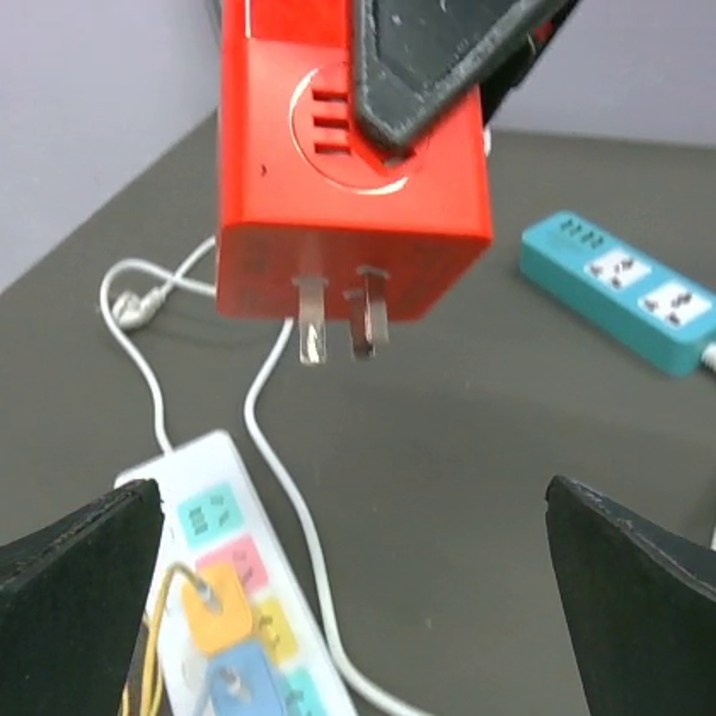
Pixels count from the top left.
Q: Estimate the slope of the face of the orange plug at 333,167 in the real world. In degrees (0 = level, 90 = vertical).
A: 41 degrees
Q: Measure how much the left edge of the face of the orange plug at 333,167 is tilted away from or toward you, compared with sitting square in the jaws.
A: toward by 11 degrees
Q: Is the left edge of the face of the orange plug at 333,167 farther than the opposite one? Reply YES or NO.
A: NO
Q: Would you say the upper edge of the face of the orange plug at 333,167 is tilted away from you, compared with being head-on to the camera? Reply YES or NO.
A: YES
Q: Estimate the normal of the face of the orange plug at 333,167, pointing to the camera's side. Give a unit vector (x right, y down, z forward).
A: (0.19, -0.18, -0.97)
